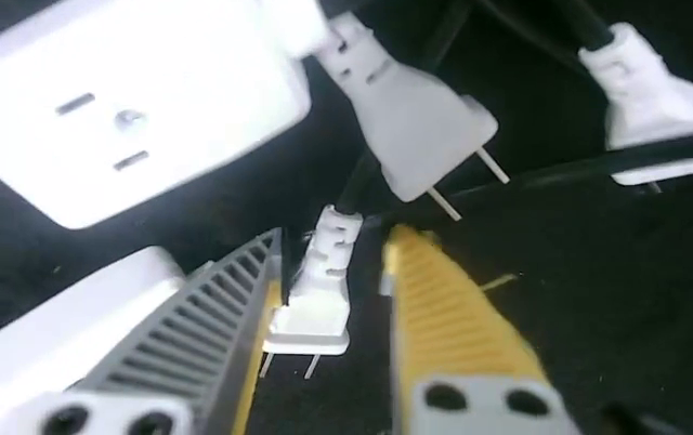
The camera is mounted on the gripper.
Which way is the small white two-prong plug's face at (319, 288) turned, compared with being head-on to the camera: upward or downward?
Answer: downward
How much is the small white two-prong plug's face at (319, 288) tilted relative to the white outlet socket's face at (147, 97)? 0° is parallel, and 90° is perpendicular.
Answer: 12°
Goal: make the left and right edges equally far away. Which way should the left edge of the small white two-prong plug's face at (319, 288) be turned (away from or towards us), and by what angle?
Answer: 0°
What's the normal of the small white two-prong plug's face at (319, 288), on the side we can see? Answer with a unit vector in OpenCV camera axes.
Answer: (0.04, 0.55, -0.83)
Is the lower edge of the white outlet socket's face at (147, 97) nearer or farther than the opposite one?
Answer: farther
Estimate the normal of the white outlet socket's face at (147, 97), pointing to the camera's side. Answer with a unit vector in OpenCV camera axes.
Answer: (0.18, 0.67, -0.72)
